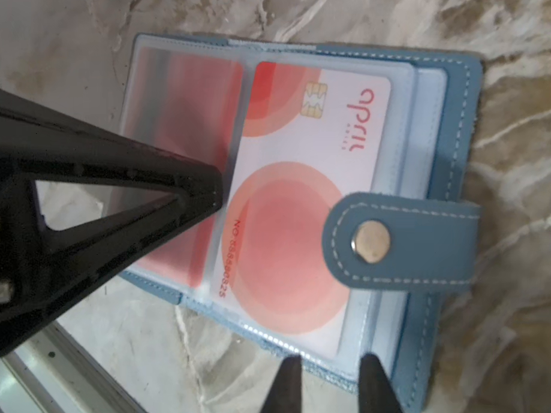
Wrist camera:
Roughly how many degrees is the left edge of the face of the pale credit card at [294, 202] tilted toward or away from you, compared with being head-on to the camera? away from me by 30 deg
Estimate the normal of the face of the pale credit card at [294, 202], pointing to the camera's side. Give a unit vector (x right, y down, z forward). (-0.54, 0.02, -0.84)
